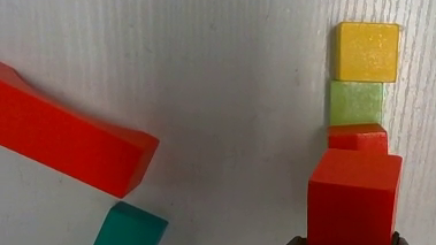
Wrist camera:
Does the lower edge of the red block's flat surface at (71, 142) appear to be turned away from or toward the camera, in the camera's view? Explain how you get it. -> Normal (right, down, forward): x=-0.16, y=0.12, z=-0.98
Result: away
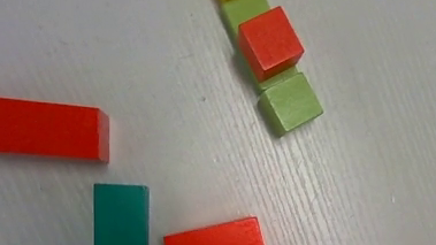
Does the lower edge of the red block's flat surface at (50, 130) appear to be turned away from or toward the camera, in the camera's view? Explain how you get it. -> Normal (right, down, forward): x=0.02, y=-0.19, z=-0.98
Result: toward
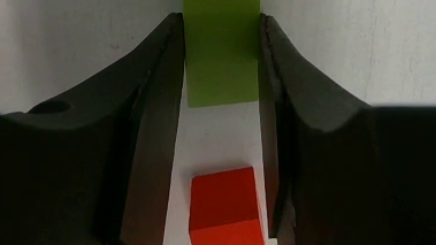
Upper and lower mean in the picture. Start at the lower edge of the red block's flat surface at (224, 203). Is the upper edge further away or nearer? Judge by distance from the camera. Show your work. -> Normal (right, down, forward): x=-0.19, y=-0.76, z=-0.62
Result: further away
